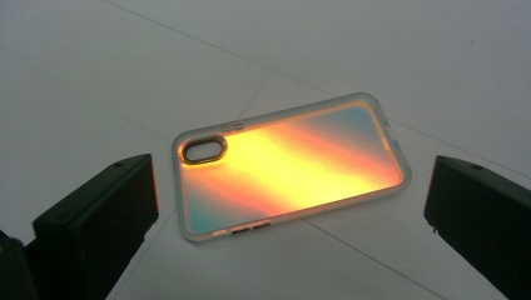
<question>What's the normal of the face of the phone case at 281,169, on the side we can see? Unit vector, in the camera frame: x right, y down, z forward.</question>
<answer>x=-0.08, y=-0.38, z=-0.92</answer>
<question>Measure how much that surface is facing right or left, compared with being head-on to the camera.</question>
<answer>Left by 2°.</answer>
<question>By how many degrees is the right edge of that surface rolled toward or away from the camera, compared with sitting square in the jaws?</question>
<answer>Toward by 5°.</answer>
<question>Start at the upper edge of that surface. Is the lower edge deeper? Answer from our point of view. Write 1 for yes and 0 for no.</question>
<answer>0</answer>
